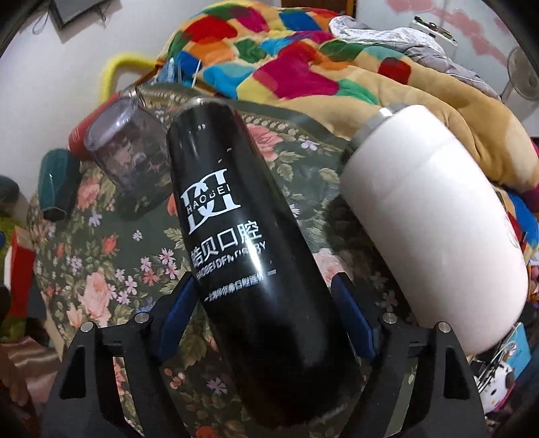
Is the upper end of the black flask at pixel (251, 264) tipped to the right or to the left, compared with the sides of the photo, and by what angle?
Left by 22°
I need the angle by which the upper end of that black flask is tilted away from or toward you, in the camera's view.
Away by 23°
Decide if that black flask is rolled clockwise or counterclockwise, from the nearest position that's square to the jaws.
CCW
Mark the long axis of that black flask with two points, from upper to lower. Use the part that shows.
(191, 99) and (322, 420)
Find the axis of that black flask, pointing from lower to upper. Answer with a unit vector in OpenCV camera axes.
x=-0.39, y=-0.85, z=0.34
